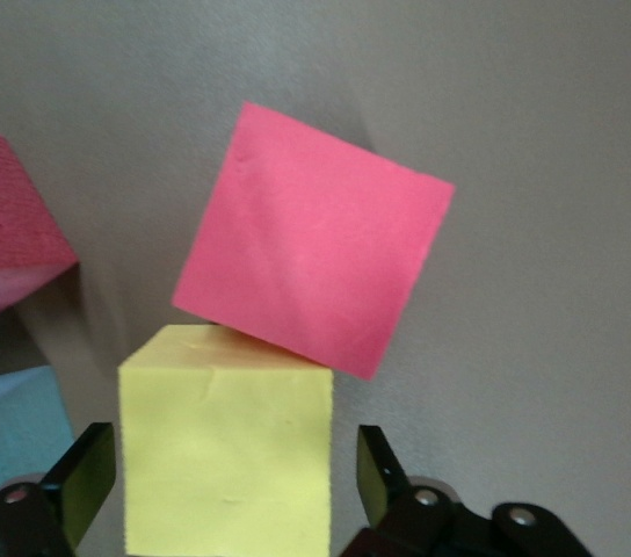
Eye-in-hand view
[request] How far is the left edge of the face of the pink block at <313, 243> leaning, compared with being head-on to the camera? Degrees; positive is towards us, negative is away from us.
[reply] 4
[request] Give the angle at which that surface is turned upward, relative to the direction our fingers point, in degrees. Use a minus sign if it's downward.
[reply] -2
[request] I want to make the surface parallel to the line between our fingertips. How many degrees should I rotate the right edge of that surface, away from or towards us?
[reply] turn it away from us by 2°
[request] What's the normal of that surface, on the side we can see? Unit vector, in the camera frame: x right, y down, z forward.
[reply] (0.08, 0.11, -0.99)
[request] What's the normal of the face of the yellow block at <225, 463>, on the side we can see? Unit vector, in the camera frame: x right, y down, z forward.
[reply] (0.09, 0.11, -0.99)
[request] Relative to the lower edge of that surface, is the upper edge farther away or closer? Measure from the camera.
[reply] closer
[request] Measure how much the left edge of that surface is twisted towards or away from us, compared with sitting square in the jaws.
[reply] away from us by 2°
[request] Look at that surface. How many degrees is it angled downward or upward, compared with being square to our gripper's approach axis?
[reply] downward by 2°
